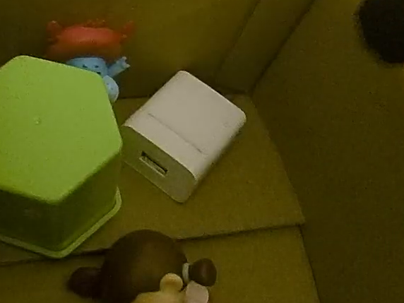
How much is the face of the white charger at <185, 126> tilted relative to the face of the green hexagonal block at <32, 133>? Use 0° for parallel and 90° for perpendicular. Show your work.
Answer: Normal (right, down, forward): [0.34, -0.50, -0.79]
Other normal: [0.32, -0.46, -0.83]
Result: 3 degrees
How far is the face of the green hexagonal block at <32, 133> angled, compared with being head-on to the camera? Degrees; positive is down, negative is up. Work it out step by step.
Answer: Normal (right, down, forward): [0.32, -0.46, -0.83]
Result: -29
